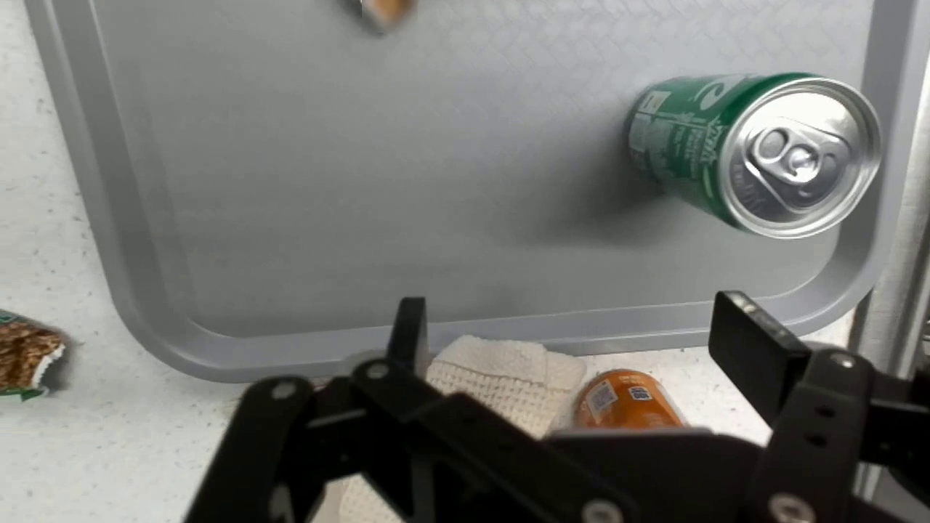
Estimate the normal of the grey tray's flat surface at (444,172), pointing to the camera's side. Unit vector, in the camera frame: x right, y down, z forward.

(0.03, 0.31, -0.95)

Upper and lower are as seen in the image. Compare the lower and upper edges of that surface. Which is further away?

the lower edge

